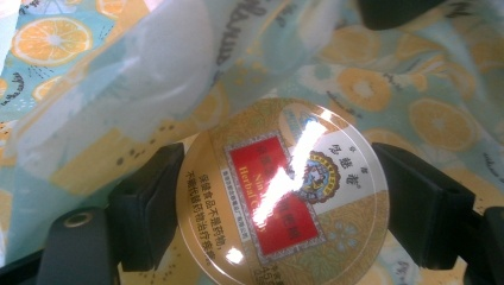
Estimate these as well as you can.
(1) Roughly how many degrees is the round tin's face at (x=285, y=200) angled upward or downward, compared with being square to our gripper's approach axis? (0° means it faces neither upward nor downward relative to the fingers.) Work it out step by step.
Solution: Normal (right, down, forward): x=-0.02, y=-0.39, z=-0.92
Fingers: x=0.00, y=-0.30, z=0.95
Result: 41° upward
